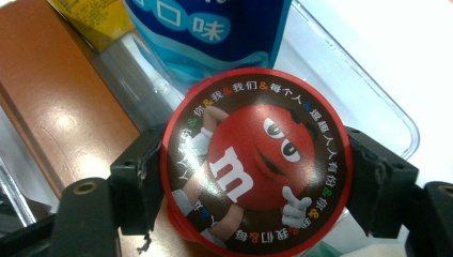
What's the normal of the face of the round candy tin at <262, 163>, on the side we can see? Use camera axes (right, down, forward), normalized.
x=0.00, y=-0.13, z=-0.99

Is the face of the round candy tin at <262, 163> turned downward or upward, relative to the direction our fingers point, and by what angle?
Upward by 26 degrees.

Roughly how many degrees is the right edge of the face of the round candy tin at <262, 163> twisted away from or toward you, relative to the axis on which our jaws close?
Toward me by 1 degree.

